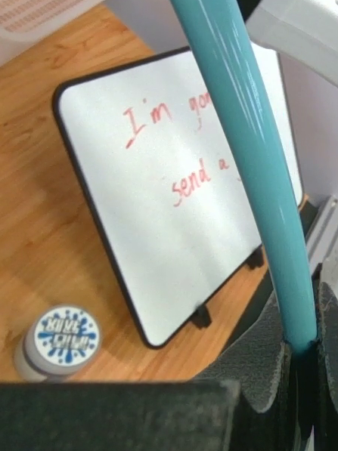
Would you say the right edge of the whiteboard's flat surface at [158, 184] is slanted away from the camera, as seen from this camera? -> Yes
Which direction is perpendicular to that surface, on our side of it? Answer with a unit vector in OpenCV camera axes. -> (0.75, 0.04, -0.66)
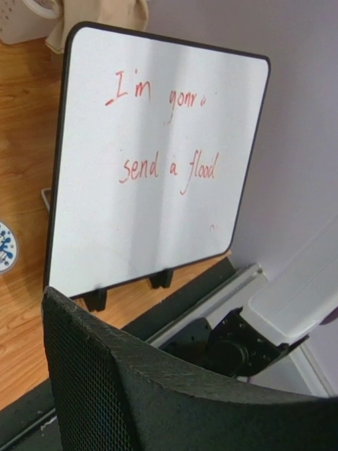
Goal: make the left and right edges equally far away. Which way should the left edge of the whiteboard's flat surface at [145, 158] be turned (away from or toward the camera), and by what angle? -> Turn it away from the camera by 56 degrees
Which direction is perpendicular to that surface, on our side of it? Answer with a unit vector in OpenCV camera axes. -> (0.84, 0.23, -0.49)
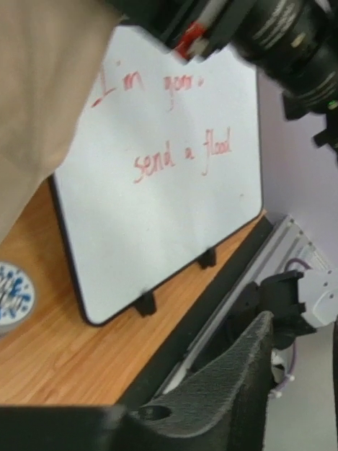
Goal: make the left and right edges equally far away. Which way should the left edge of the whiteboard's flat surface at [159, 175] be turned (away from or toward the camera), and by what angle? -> Turn it away from the camera by 52 degrees
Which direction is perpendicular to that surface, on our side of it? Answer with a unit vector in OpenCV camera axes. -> (0.80, 0.11, -0.59)
